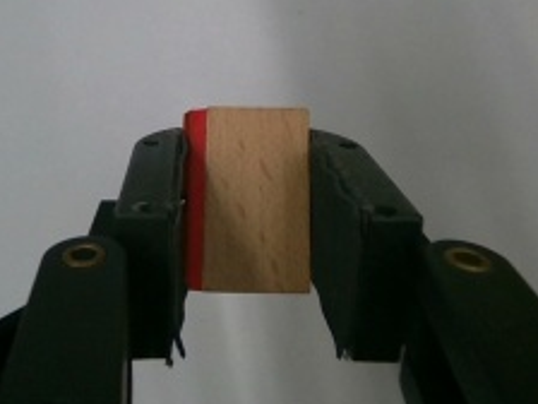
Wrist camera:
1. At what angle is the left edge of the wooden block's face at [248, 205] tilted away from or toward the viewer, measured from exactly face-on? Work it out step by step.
Normal (right, down, forward): [0.11, -0.11, -0.99]
Result: 4° toward the viewer
